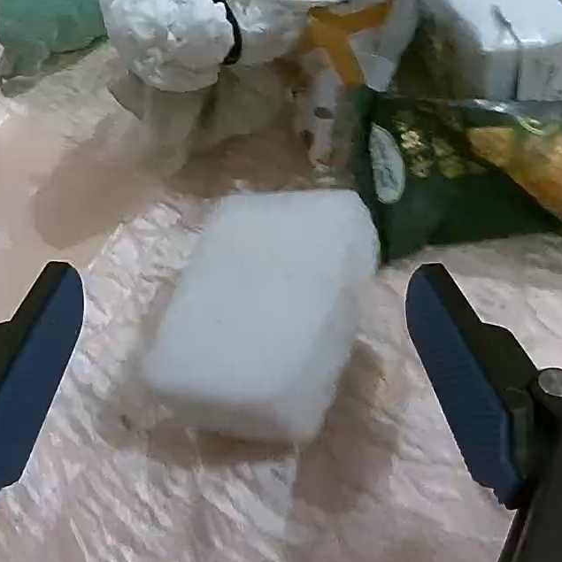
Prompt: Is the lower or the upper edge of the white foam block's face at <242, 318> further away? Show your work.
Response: Normal (right, down, forward): x=-0.13, y=-0.46, z=-0.88
Result: upper

